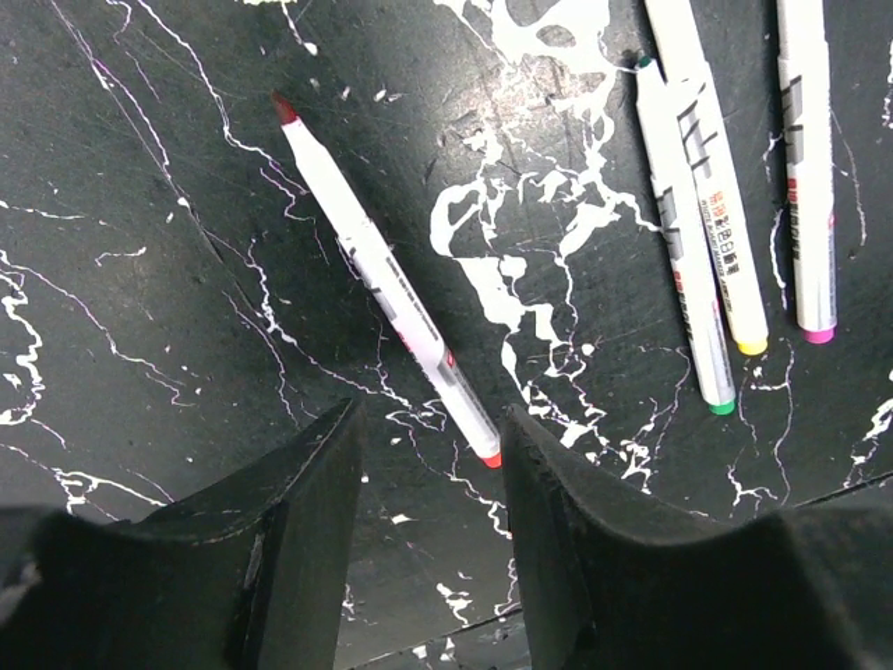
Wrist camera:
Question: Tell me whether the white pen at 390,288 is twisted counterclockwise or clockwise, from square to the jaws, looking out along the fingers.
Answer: Counterclockwise.

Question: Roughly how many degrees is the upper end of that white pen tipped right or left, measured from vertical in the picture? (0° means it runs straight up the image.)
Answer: 32° left.

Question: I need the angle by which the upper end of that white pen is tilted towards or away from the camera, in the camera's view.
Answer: 32° towards the camera.

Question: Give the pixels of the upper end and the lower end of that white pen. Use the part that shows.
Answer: 271,94 and 500,466

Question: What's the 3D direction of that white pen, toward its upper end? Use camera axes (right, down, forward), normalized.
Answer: (-0.41, -0.72, -0.56)

